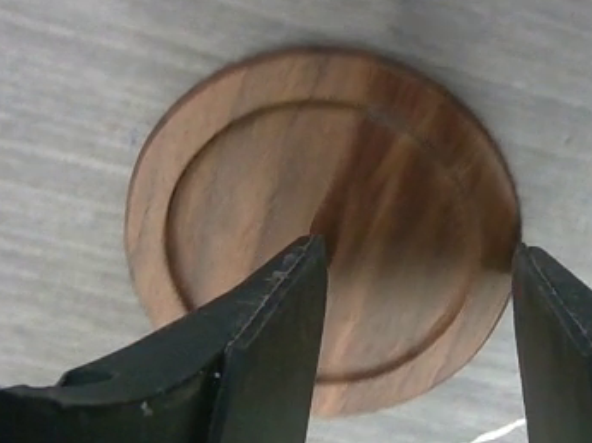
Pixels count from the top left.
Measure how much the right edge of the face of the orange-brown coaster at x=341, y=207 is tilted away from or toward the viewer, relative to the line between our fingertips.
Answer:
2 deg away from the viewer
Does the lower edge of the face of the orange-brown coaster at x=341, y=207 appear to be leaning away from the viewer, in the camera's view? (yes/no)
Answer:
Yes
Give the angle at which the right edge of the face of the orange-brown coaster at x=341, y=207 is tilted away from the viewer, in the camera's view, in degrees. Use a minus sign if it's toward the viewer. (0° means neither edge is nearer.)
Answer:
-5
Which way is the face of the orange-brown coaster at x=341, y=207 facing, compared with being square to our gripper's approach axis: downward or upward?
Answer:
Upward
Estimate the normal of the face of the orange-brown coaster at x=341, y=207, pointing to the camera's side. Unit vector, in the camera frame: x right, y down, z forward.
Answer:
[-0.15, 0.38, -0.91]
